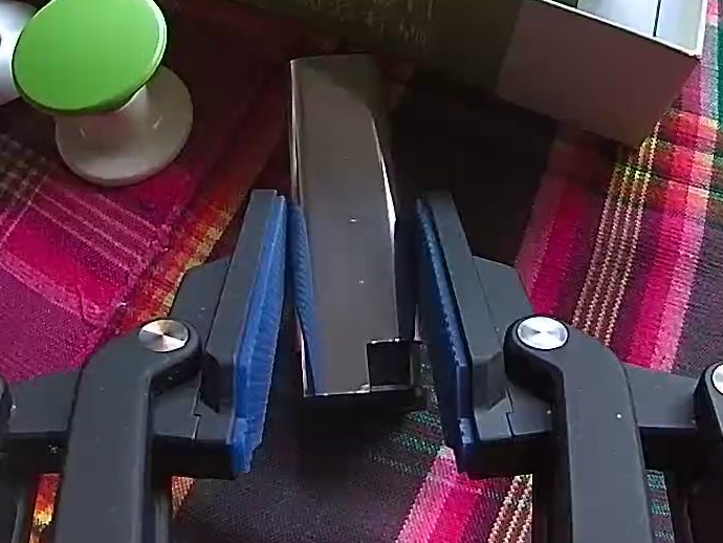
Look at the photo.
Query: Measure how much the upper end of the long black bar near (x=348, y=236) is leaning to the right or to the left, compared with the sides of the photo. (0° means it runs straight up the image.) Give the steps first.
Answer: Ends: upper (x=327, y=55); lower (x=369, y=414)
Result: To the left by 7 deg
